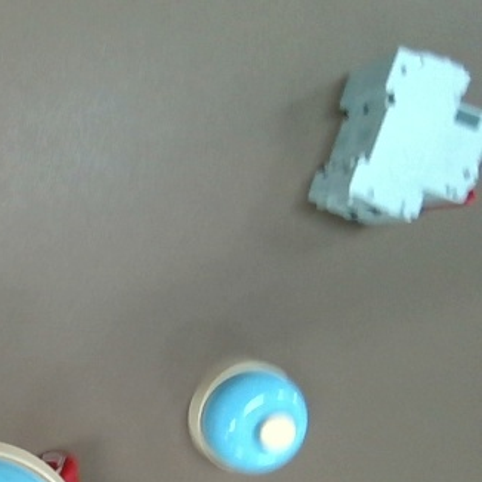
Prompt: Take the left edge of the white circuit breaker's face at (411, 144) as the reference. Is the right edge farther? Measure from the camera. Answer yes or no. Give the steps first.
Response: Normal (right, down, forward): (0.47, -0.01, -0.88)
Result: Yes

